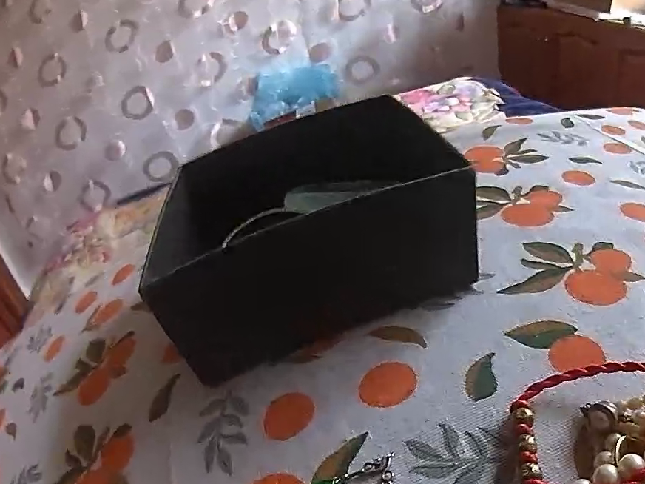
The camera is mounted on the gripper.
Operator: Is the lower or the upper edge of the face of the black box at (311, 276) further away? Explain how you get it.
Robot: Normal (right, down, forward): [0.17, 0.49, -0.85]
Result: the lower edge
